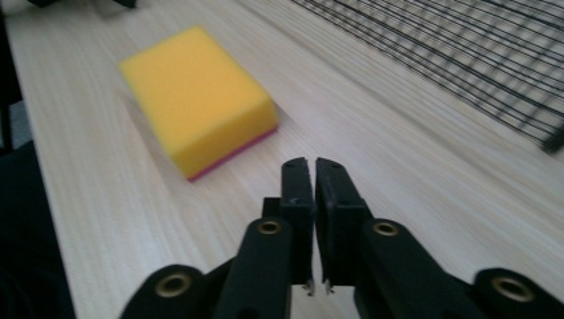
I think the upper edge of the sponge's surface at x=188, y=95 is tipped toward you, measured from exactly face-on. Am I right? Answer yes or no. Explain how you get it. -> Normal (right, down, forward): [-0.14, -0.54, -0.83]
Result: No
